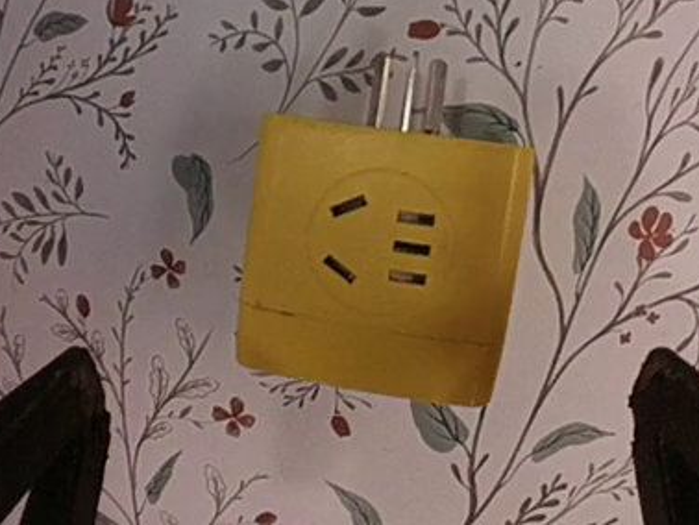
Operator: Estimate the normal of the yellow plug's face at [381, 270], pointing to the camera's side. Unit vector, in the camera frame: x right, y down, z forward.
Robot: (-0.17, 0.20, -0.97)
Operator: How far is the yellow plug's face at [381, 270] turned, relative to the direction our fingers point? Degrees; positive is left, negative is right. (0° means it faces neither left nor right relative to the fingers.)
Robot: 9
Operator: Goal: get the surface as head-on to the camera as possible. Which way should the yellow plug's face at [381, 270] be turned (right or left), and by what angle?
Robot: Turn it 7 degrees right.
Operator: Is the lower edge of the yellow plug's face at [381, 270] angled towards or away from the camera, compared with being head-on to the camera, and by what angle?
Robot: 12 degrees away.
